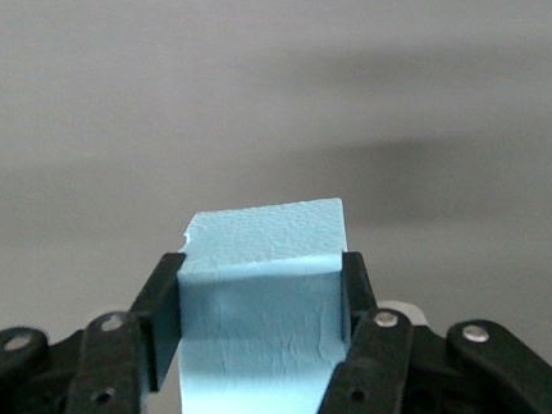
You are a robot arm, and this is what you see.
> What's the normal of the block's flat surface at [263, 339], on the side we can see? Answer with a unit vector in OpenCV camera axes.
[-0.06, 0.22, -0.97]
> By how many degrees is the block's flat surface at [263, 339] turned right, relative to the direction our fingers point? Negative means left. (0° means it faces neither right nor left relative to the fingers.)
-1
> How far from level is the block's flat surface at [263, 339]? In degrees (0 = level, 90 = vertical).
12 deg
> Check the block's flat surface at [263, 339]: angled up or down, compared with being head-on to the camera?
Down
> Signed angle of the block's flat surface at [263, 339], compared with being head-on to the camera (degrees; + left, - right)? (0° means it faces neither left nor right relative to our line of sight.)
5
